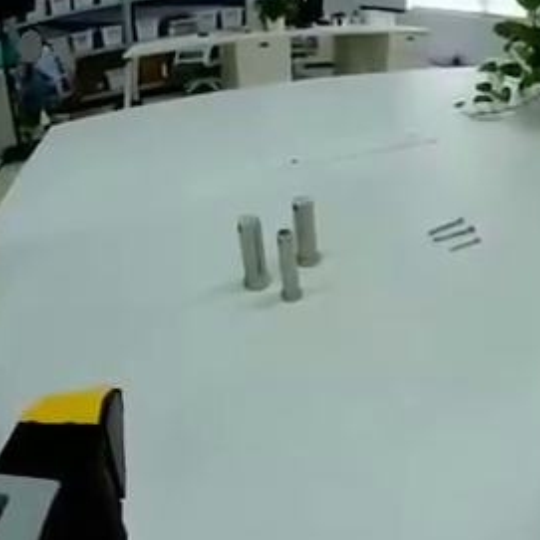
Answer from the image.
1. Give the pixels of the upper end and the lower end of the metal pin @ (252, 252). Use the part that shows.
(247, 215) and (258, 290)
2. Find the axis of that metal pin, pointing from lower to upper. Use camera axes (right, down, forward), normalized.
(-0.10, -0.81, -0.58)
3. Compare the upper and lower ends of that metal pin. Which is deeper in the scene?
lower
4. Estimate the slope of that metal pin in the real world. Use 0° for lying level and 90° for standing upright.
89°
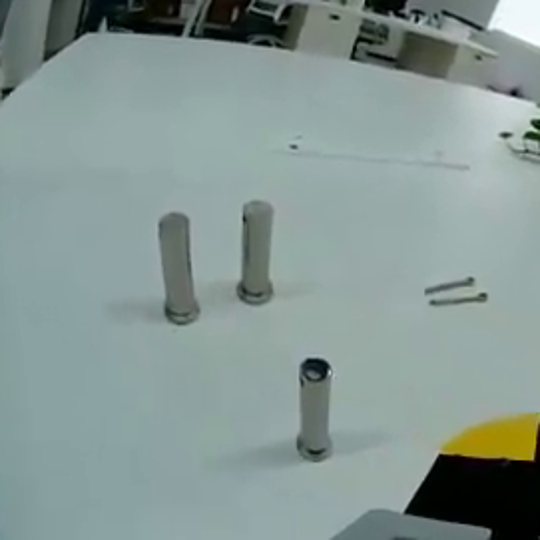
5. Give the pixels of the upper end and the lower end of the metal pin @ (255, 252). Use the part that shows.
(258, 201) and (255, 304)
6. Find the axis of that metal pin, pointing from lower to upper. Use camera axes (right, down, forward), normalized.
(0.04, -0.79, -0.61)
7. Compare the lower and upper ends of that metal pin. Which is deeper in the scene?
lower
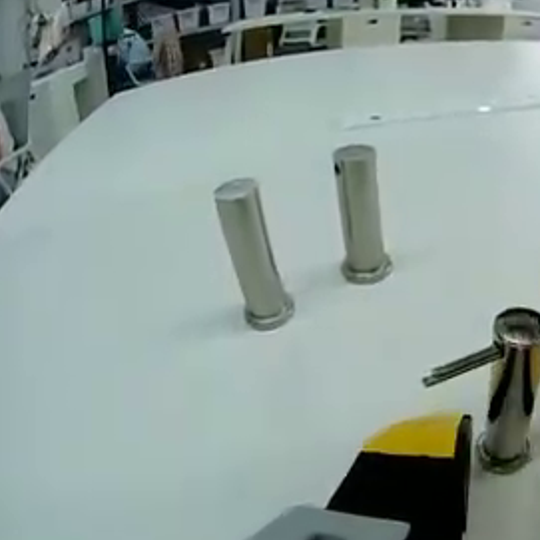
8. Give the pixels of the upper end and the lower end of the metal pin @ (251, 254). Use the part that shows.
(232, 180) and (275, 327)
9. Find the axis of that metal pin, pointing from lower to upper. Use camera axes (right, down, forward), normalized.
(-0.24, -0.79, -0.56)
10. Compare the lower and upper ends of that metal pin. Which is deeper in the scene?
lower
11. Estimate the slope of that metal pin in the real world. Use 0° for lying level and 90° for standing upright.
89°
